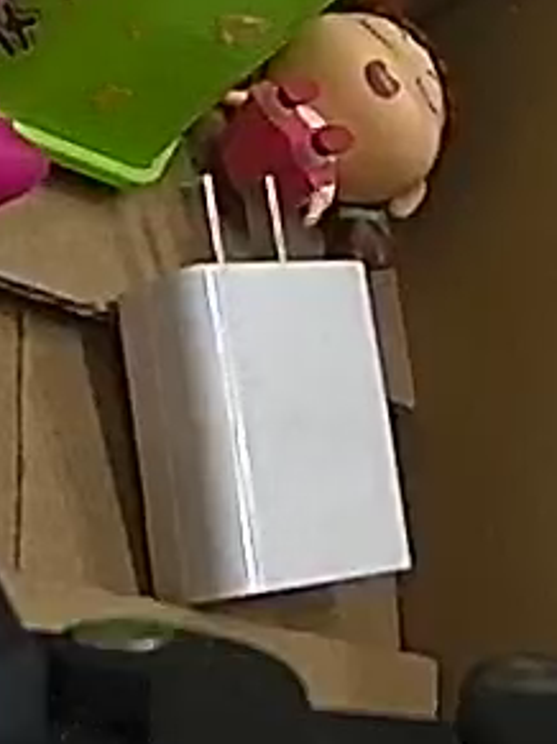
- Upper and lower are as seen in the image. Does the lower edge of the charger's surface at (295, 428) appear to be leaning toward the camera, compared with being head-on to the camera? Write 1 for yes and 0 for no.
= 1
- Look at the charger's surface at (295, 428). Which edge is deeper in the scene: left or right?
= right
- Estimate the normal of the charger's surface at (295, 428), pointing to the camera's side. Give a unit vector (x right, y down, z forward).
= (0.62, -0.23, -0.75)
